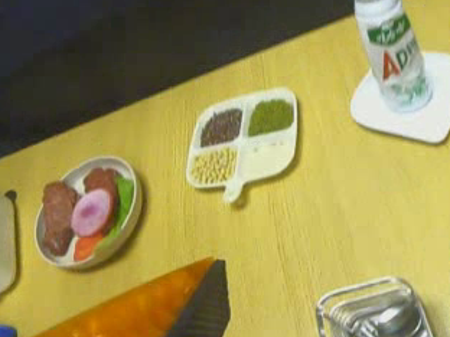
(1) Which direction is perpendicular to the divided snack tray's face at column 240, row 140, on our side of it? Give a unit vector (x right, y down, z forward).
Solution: [-0.46, -0.59, -0.67]
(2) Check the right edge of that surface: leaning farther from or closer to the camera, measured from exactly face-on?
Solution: Closer.
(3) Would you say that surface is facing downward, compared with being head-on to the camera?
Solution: No.
